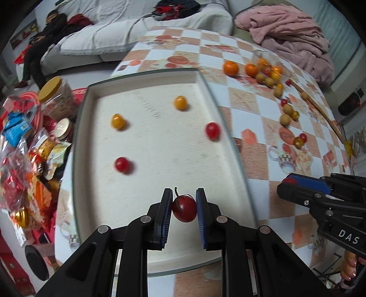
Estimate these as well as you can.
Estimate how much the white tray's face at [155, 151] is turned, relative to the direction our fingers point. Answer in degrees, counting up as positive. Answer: 37
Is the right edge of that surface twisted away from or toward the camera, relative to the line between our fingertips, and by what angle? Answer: 5° away from the camera
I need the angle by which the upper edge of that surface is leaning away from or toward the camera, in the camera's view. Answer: 24° away from the camera
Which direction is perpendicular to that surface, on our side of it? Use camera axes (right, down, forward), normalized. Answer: x=0.10, y=-0.42, z=-0.90
